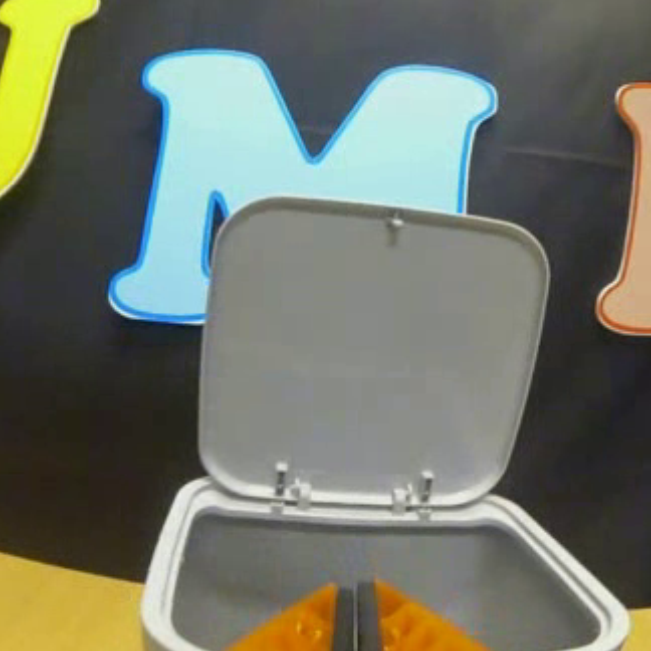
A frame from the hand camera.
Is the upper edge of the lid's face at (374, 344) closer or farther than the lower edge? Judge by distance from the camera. closer
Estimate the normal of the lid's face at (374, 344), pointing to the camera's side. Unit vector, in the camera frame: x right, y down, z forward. (0.07, 0.26, -0.96)
